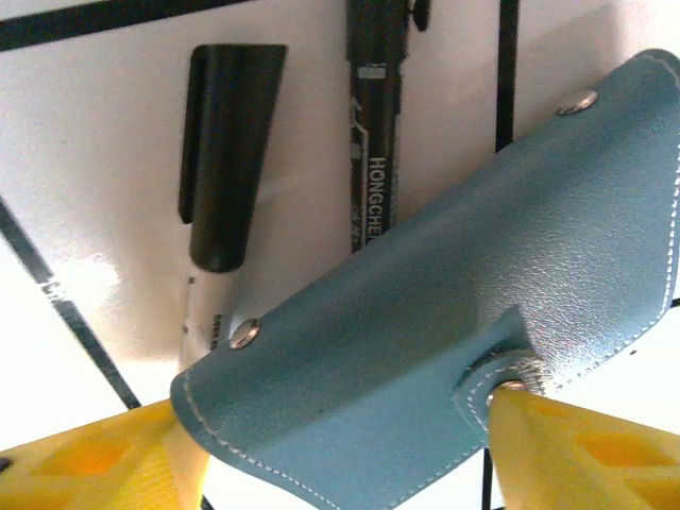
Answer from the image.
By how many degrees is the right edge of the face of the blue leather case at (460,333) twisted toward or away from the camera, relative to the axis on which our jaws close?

17 deg away

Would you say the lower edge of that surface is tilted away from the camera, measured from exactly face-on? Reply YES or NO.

YES

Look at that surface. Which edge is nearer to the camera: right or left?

left

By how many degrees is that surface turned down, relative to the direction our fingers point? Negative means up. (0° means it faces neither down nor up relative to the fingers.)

3

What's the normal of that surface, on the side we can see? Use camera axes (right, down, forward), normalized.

x=0.30, y=0.45, z=-0.84

